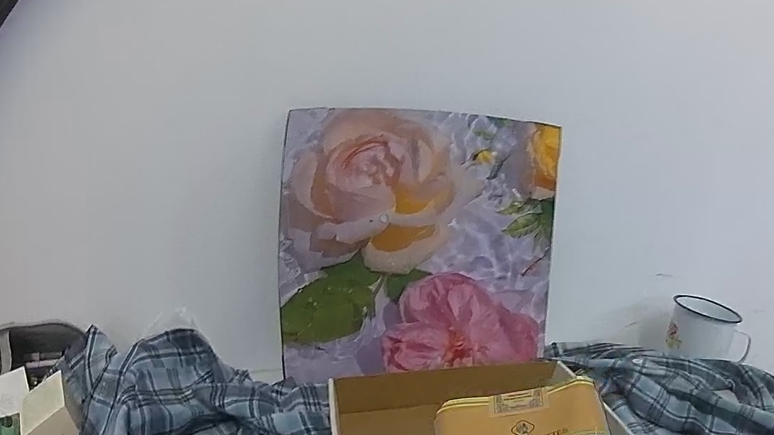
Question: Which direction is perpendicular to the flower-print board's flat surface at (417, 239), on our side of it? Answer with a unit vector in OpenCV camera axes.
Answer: (0.07, -0.05, -1.00)

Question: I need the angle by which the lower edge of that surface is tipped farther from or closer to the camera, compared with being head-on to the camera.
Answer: 0 degrees

